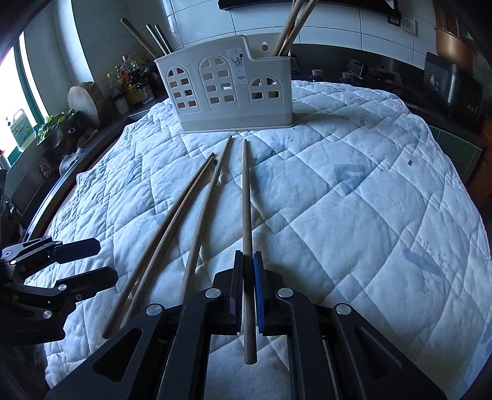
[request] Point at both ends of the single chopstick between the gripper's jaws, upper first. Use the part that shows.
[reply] column 244, row 139 and column 251, row 364
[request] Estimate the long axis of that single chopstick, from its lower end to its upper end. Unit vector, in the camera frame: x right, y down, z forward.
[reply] x=-0.02, y=-0.71, z=0.70
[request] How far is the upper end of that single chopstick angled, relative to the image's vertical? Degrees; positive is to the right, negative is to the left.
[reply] -2
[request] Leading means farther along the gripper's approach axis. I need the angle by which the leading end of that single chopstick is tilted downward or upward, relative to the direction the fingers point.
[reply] Upward by 34°.
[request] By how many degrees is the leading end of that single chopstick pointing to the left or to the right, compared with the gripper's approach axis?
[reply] To the left by 1°.
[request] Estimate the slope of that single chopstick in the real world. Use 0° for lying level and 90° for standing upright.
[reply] 3°.
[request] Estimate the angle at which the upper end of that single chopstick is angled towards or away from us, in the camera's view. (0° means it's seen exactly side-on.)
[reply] Away from us by 43°.
